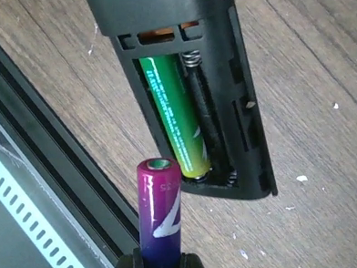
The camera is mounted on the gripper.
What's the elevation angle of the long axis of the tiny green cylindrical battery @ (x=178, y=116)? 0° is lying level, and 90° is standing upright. 18°
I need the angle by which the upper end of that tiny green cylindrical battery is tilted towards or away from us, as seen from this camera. 24° towards
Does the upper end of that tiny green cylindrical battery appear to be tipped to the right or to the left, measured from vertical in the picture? Left
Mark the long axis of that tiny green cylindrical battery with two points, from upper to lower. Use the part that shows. (x=156, y=53) and (x=199, y=177)
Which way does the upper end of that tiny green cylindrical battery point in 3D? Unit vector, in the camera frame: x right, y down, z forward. (-0.30, -0.84, -0.44)
